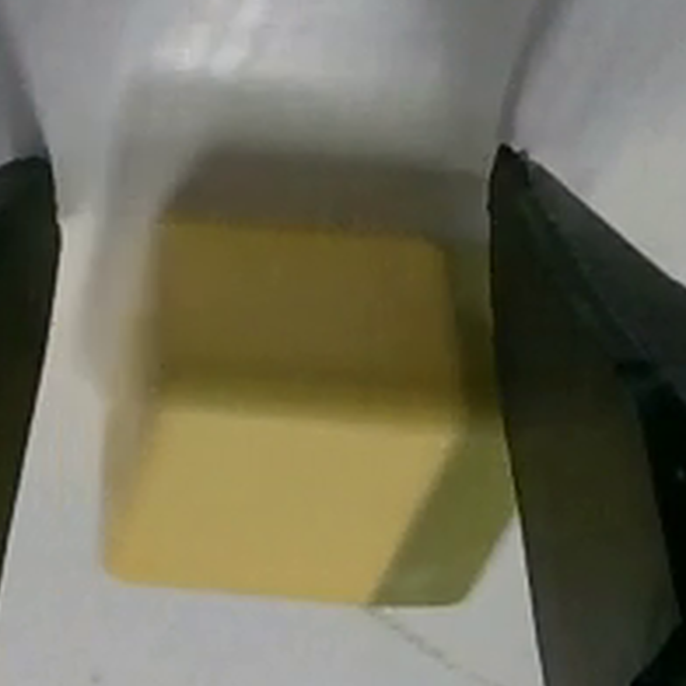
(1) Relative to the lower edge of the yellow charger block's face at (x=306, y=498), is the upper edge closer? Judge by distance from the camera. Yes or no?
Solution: Yes.
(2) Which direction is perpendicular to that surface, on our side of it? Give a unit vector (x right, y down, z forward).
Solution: [0.04, 0.76, -0.65]
